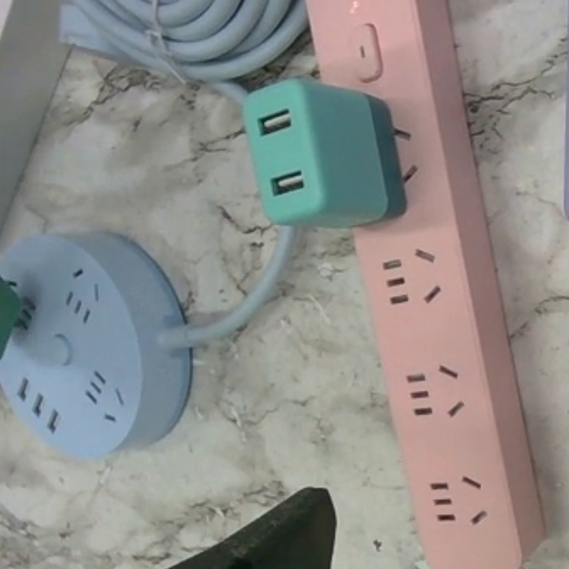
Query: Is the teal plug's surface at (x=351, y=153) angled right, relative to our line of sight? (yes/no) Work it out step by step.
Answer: Normal (right, down, forward): [0.70, -0.16, -0.69]
Result: yes
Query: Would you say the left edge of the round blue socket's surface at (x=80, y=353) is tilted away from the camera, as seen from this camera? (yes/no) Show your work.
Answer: Normal (right, down, forward): [-0.65, 0.08, -0.75]
Result: yes
